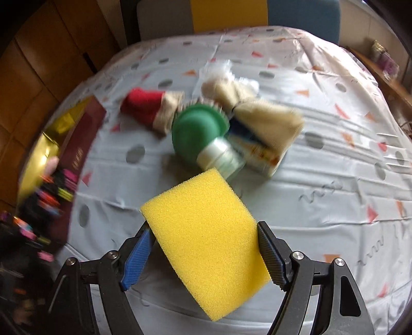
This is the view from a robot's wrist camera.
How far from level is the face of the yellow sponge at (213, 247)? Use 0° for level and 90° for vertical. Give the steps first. Normal (right, down, forward): [0.12, -0.47, -0.88]
Up: [-0.13, -0.49, -0.86]
Result: 15°.
